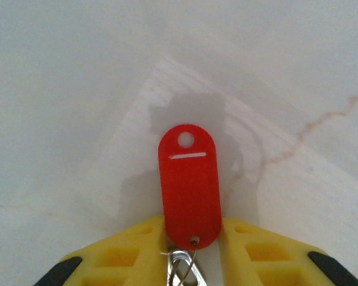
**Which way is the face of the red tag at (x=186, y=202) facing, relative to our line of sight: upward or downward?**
down

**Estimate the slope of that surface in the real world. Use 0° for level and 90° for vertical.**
2 degrees

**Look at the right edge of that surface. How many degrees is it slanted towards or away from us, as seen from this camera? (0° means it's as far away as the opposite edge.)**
towards by 2 degrees

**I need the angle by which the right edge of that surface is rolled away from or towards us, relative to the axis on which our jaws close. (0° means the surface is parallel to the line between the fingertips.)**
0 degrees

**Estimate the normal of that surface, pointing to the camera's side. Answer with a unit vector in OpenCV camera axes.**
x=-0.06, y=0.08, z=-0.99

